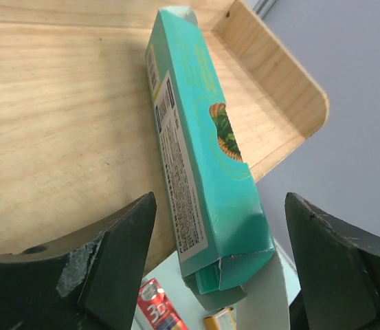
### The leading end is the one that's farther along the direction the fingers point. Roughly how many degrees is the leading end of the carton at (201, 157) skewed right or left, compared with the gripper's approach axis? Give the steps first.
Ends: upper (164, 7); lower (237, 298)
Axis, lower to upper (right, down, forward): (-0.19, -0.87, 0.46)
Fingers: (0.07, -0.77, 0.64)
Result: Left by 14 degrees

